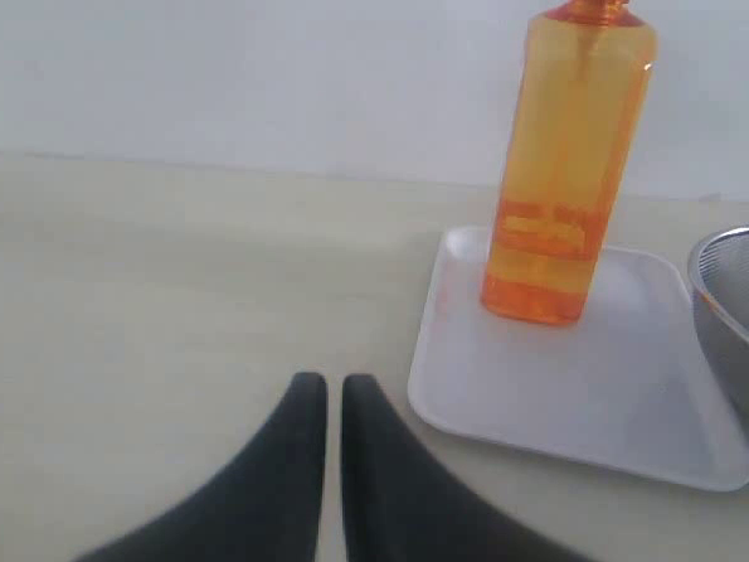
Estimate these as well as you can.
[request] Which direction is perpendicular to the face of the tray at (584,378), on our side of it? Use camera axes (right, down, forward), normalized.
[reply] (0.07, -0.84, -0.54)
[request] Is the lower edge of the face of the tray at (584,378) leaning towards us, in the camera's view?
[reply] yep
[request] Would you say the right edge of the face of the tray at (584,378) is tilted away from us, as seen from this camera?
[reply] yep
